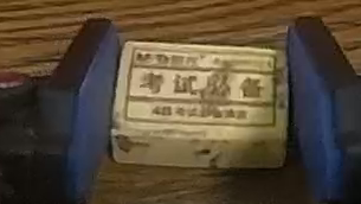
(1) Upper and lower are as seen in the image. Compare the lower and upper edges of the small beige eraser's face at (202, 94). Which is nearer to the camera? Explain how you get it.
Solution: Normal (right, down, forward): x=0.03, y=-0.59, z=-0.81
Result: lower
